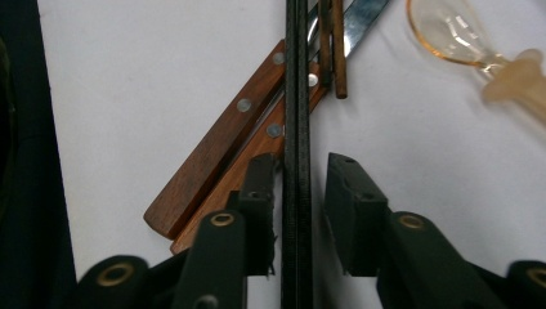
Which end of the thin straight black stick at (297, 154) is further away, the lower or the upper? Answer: Upper.
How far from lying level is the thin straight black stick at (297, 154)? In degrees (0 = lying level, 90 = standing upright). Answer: 3°.
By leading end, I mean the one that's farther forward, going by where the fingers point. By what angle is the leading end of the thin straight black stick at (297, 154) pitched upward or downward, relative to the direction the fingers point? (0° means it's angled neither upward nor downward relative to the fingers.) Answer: Up by 54°.
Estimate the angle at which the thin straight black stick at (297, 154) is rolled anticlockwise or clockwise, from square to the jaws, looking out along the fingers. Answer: Clockwise by 1°.
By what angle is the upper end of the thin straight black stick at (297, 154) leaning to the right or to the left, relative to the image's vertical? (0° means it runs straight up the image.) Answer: 0°.
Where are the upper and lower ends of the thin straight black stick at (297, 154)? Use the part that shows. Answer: (296, 0) and (298, 308)
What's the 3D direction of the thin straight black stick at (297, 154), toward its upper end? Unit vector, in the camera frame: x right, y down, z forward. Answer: (0.02, -0.94, 0.33)
